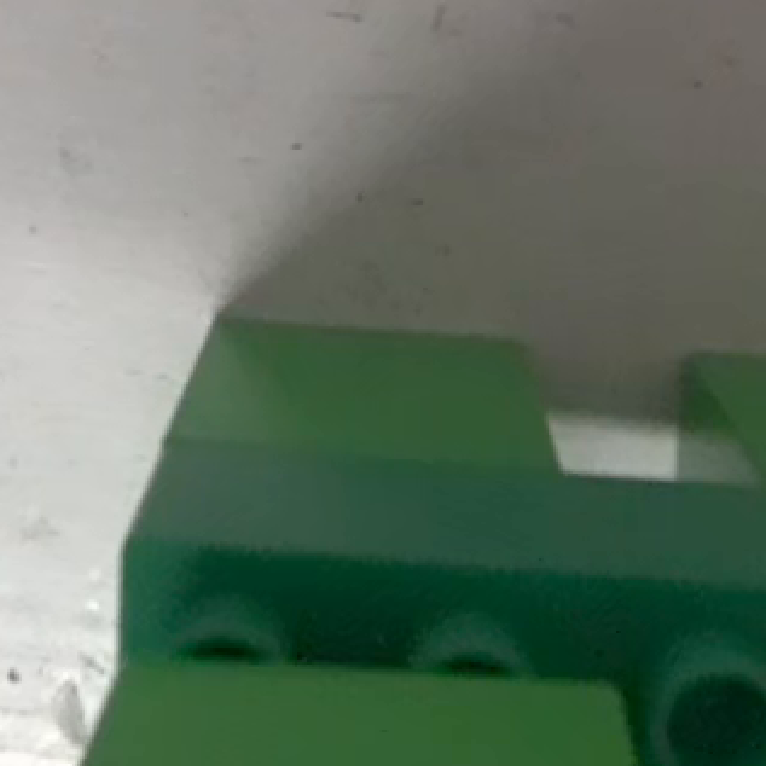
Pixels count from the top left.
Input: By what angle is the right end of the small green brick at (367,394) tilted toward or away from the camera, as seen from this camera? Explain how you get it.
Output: Ends: right (561,417); left (176,371)
Axis, left to right (right, down, forward): [0.99, 0.11, -0.10]
Result: 6° toward the camera
